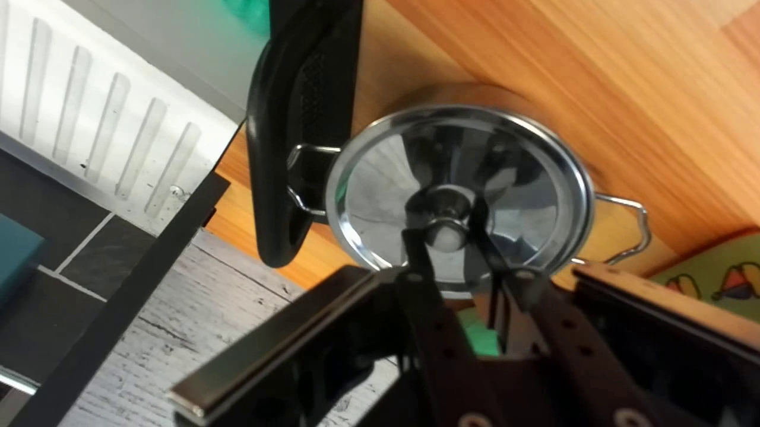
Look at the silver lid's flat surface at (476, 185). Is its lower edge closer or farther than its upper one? farther
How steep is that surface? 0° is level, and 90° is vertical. 6 degrees
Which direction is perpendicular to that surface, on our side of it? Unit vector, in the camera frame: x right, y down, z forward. x=-0.21, y=0.57, z=-0.80
